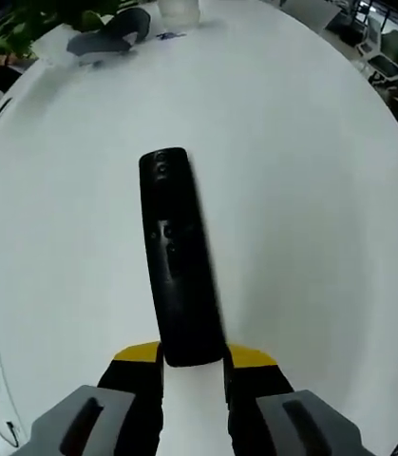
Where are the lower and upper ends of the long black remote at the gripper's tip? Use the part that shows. [199, 364] and [163, 149]
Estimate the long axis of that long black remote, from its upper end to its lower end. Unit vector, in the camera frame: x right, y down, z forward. x=0.18, y=0.95, z=-0.24
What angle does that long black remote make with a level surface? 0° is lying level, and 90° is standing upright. 2°
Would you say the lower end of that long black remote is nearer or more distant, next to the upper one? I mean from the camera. nearer
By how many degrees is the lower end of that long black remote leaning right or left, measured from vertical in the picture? right by 9°
